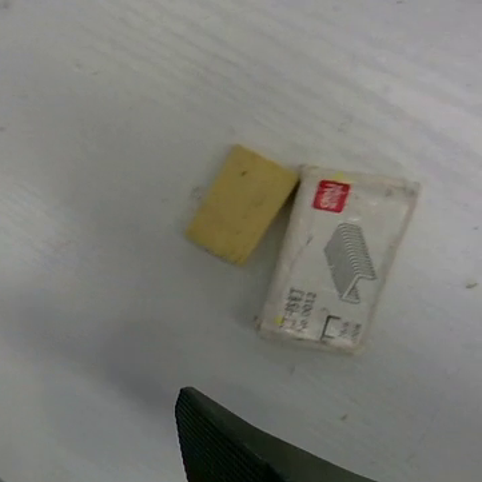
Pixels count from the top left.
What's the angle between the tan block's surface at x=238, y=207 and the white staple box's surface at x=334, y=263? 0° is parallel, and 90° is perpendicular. 3°
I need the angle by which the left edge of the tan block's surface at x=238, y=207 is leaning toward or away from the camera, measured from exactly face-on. 3° away from the camera
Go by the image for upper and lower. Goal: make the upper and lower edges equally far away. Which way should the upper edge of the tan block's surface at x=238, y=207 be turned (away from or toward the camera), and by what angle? turn it 2° away from the camera
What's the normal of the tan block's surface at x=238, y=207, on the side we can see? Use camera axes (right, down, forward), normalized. x=-0.04, y=0.10, z=-0.99
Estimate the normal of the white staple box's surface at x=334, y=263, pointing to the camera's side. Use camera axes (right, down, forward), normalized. x=0.01, y=0.13, z=-0.99
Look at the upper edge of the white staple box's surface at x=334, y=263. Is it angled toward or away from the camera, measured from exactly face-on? toward the camera
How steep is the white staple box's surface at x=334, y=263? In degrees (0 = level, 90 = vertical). 2°
